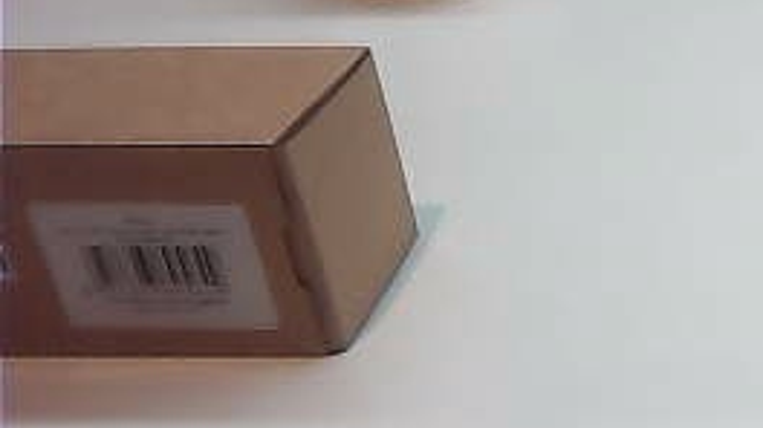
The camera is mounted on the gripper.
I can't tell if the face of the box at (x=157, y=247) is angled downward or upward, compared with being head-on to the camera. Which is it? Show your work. Normal (right, down, forward): [-0.36, 0.48, -0.80]
Result: down
